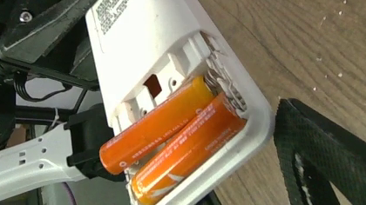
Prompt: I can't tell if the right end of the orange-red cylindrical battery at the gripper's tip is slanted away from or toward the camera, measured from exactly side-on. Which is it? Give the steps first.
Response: Ends: right (208,85); left (104,167)
Axis, left to right (right, down, forward): x=0.77, y=-0.59, z=-0.24
Result: toward

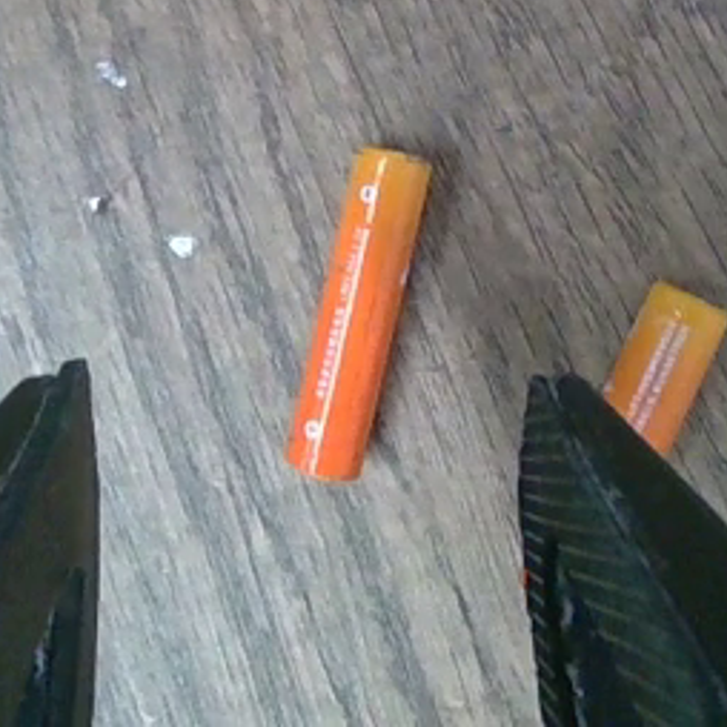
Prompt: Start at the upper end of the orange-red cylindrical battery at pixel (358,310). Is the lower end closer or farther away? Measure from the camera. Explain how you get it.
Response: Ends: lower (322,479); upper (392,150)
Axis, upper to lower (right, down, forward): x=-0.21, y=0.95, z=0.21
Result: farther away

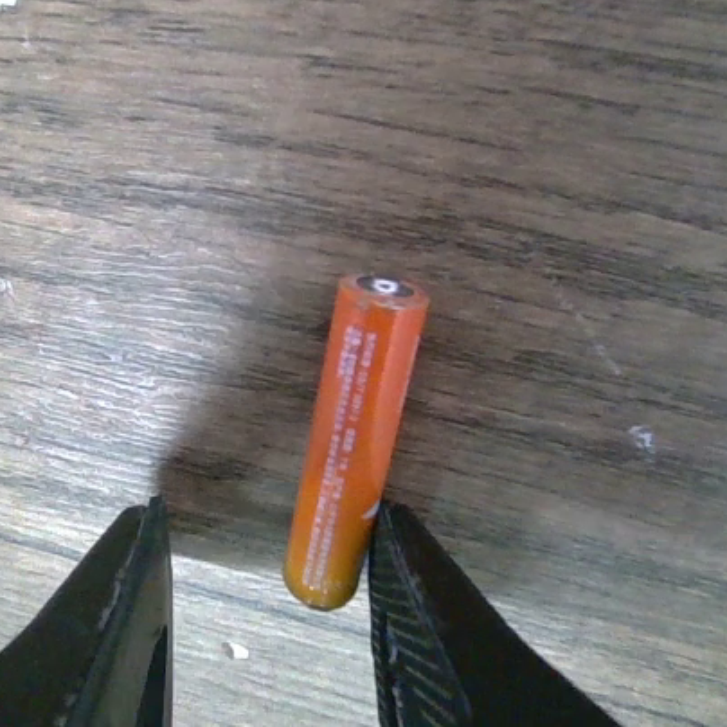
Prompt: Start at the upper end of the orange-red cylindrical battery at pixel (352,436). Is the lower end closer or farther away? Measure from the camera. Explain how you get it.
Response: Ends: lower (315,607); upper (386,277)
Axis, upper to lower (right, down, forward): x=-0.19, y=0.90, z=0.39
Result: farther away

